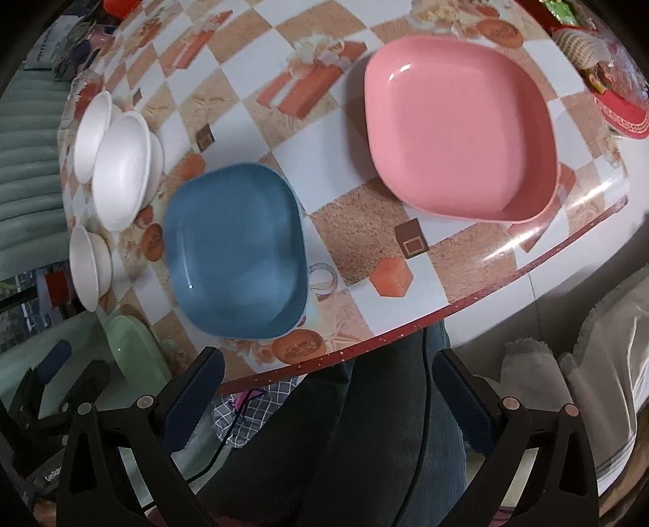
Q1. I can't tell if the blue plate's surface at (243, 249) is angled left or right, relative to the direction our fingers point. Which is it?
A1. Left.

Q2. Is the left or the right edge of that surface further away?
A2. The left edge.

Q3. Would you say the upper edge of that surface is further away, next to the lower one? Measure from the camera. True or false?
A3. False.

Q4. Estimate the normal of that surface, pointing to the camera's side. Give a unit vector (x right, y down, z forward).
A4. x=-0.23, y=0.21, z=-0.95

